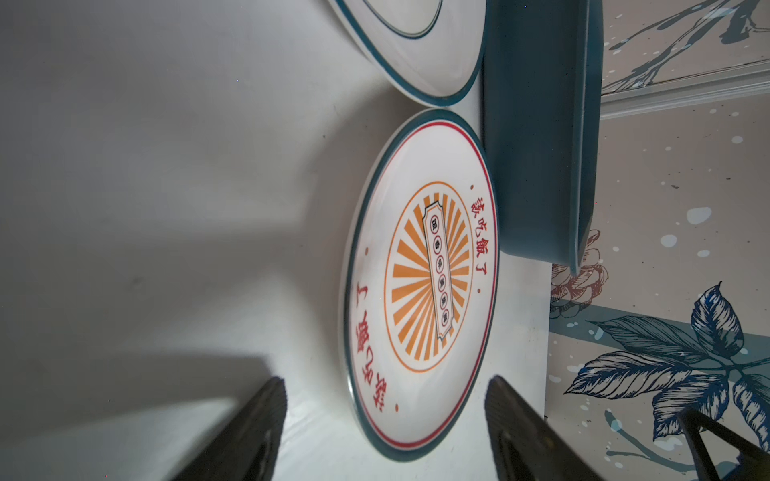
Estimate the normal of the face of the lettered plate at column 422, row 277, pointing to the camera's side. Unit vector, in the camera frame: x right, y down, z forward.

x=0.77, y=0.07, z=-0.63

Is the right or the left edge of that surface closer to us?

left

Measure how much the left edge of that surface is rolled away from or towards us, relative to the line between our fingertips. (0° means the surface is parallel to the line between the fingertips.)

50 degrees towards

